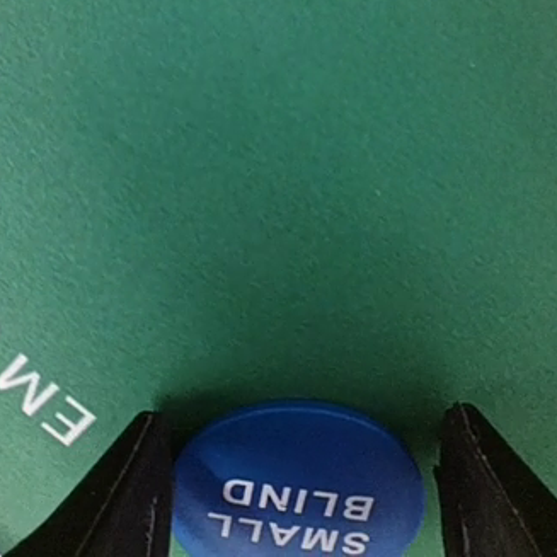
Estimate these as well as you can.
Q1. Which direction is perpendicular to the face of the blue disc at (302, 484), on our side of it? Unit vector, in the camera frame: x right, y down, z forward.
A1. (-0.03, 0.07, -1.00)

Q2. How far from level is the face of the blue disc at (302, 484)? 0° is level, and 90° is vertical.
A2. 16°

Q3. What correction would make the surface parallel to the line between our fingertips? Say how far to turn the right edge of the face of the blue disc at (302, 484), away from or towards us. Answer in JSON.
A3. {"turn": "none", "degrees": 0}

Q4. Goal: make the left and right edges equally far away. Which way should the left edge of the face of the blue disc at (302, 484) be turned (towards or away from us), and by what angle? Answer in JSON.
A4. {"turn": "none", "degrees": 0}

